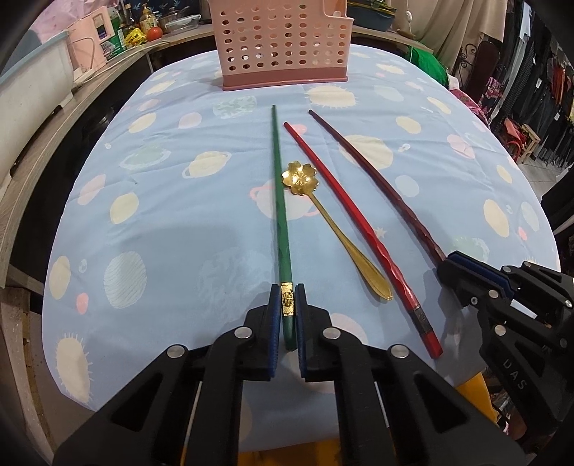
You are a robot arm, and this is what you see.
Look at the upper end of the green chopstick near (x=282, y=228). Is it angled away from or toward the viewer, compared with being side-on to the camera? away
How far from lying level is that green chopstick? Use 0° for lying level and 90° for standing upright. 1°
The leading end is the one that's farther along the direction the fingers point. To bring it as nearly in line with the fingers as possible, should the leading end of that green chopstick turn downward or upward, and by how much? turn it 46° down
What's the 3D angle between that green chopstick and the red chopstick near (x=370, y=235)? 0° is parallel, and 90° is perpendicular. 20°
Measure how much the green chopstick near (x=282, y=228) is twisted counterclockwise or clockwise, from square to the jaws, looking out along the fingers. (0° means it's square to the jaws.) 6° CCW
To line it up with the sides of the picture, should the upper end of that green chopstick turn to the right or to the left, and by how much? turn it 4° right
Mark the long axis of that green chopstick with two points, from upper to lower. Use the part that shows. (x=273, y=105) and (x=291, y=350)
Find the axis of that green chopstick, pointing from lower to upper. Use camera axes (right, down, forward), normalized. (-0.07, -0.88, 0.48)
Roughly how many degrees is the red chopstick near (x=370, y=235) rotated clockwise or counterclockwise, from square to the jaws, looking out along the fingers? 33° CCW
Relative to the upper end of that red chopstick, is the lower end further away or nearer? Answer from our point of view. nearer
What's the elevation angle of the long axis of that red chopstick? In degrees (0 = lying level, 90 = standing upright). 1°
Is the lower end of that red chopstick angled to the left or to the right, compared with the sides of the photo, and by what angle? 33° right
